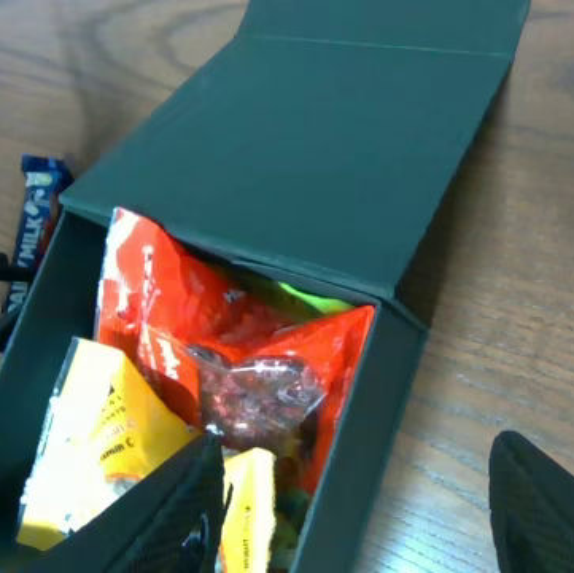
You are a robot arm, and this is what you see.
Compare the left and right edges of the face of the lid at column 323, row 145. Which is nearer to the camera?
right

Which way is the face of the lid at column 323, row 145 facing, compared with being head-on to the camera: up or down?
up

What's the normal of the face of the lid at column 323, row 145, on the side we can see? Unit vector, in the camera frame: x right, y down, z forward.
x=-0.25, y=-0.61, z=-0.75

